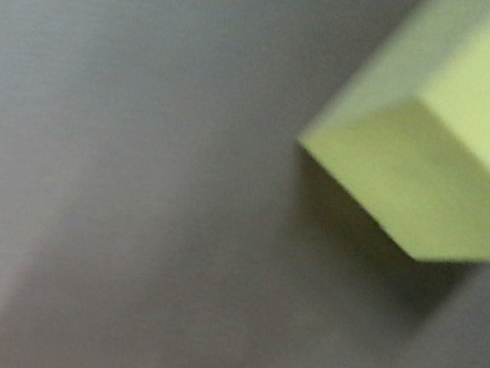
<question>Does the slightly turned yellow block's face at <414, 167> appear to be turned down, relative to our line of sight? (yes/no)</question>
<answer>yes</answer>
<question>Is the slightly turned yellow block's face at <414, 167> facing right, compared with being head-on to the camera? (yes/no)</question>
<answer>no</answer>
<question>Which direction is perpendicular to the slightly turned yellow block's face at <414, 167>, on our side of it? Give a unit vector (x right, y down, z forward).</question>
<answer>[-0.63, 0.71, -0.33]</answer>
